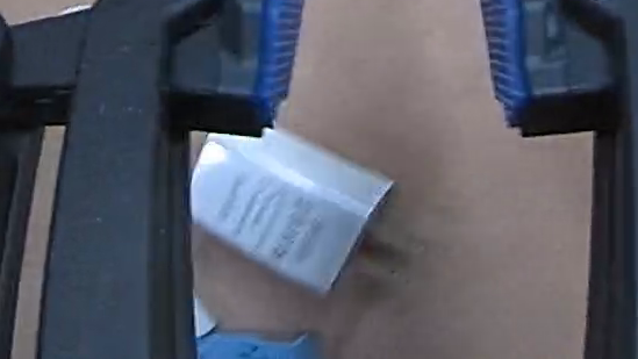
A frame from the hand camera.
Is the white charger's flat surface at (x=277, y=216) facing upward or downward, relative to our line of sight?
down
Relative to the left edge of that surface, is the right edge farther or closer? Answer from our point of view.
closer
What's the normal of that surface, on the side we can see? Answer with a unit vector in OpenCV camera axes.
[-0.37, 0.36, -0.86]
